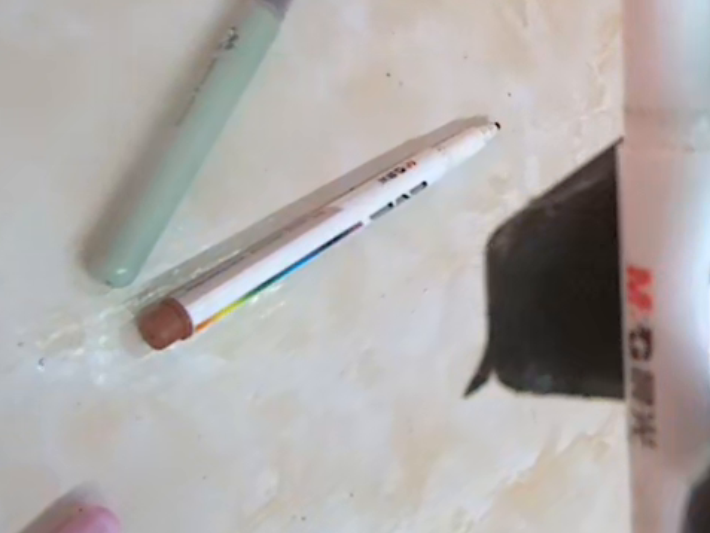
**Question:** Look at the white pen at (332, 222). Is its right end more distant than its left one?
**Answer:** yes

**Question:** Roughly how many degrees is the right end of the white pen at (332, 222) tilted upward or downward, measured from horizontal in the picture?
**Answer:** 31 deg up

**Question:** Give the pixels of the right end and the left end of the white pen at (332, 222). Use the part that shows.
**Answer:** (499, 121) and (143, 337)

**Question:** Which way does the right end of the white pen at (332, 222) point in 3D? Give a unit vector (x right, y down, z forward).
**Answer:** [0.69, -0.44, 0.58]

